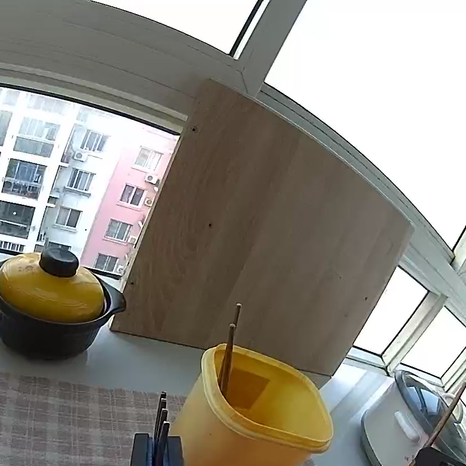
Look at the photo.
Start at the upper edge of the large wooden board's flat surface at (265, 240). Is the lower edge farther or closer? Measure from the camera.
Farther.
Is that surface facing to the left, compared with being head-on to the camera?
No.
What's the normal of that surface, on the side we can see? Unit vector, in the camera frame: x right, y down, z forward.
[0.43, 0.27, -0.86]
